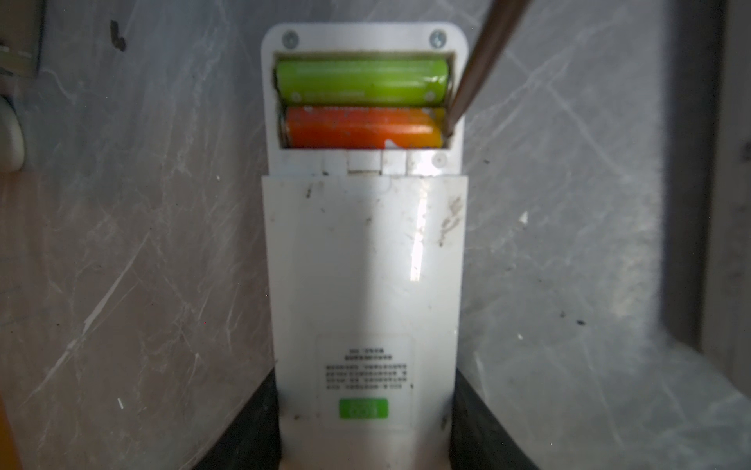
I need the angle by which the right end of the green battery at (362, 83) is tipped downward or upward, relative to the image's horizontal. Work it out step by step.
Ends: right (447, 86); left (276, 80)
Result: Downward by 2°
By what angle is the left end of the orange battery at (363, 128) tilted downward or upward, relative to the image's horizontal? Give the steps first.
Ends: left (282, 127); right (443, 129)
Result: Upward by 1°
